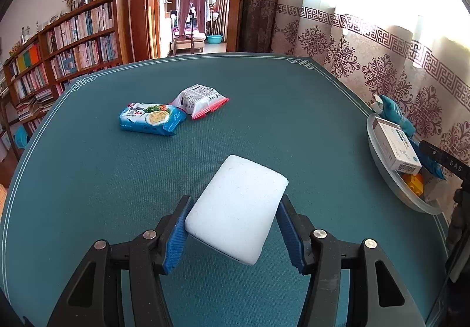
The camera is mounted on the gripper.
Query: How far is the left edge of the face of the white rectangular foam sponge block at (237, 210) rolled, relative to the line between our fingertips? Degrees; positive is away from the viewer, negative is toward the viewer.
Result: -5
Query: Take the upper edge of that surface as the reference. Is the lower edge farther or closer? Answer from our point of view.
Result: Closer.
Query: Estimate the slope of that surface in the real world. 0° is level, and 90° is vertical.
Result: 5°.
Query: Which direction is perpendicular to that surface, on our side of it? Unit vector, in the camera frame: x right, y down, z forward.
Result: (0.10, -0.55, -0.83)
